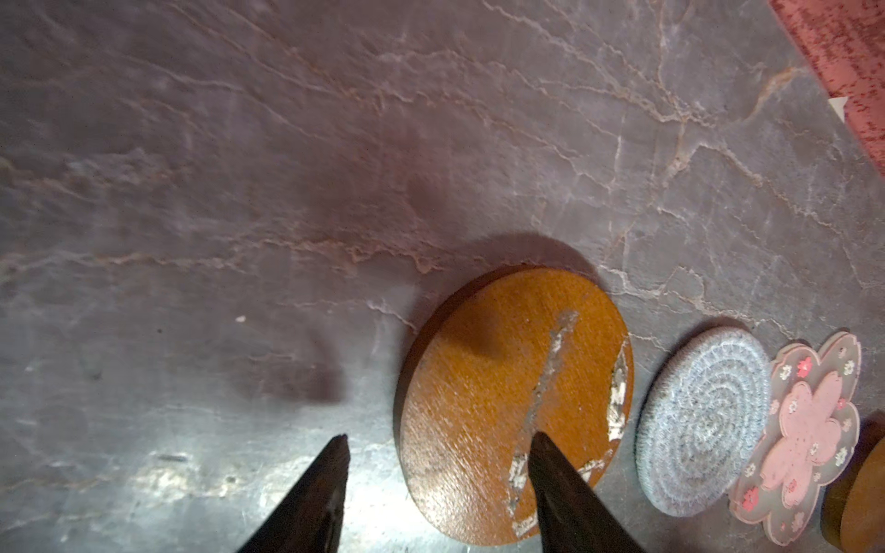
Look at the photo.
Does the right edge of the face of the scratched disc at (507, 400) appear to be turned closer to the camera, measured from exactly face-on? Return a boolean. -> False
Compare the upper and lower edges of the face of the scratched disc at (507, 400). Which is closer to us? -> Upper
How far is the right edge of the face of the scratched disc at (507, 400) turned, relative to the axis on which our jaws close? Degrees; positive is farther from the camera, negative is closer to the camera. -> 18
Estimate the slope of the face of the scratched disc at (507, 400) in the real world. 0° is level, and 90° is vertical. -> 1 deg
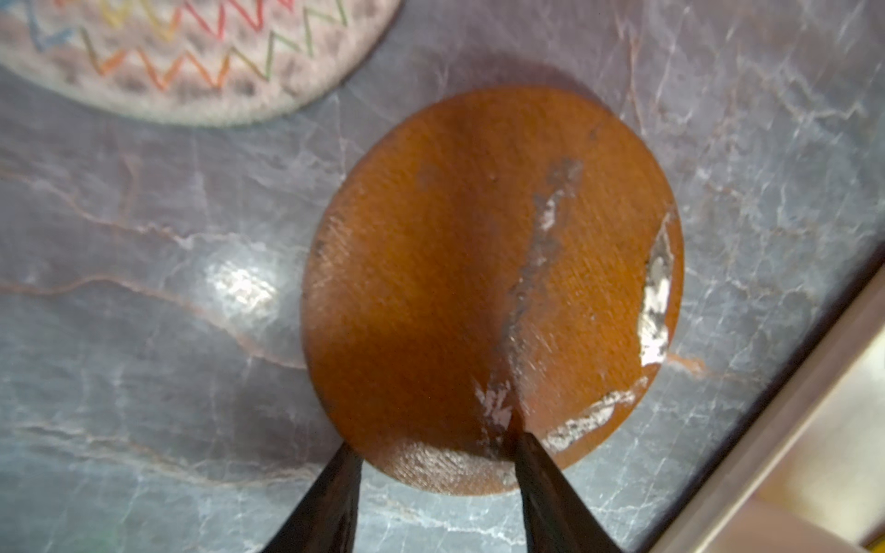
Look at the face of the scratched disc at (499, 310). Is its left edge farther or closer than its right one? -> Closer
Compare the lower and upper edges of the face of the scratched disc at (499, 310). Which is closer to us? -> Upper
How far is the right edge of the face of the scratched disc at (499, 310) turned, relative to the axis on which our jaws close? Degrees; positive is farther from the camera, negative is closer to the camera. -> 11
